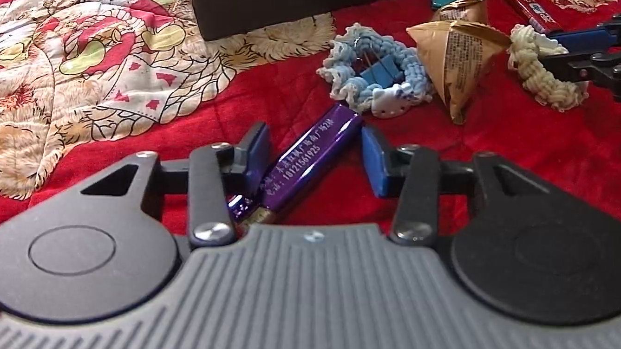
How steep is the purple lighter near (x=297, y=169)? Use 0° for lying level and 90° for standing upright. 1 degree.
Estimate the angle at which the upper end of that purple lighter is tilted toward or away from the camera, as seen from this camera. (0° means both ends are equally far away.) 23 degrees away.
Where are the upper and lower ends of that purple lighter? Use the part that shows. (x=353, y=109) and (x=239, y=227)
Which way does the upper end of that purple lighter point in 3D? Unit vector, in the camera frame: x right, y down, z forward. x=0.62, y=-0.69, z=0.38
